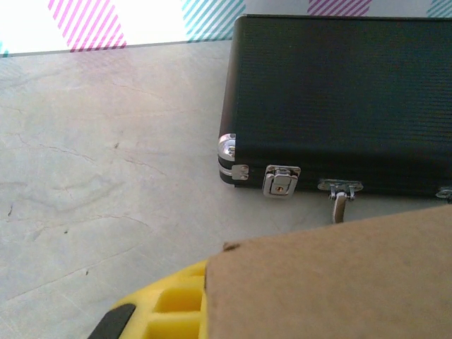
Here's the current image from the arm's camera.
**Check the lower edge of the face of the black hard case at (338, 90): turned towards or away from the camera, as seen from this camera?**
towards

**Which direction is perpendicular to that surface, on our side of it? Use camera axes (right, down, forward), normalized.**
(-0.03, -0.55, -0.83)

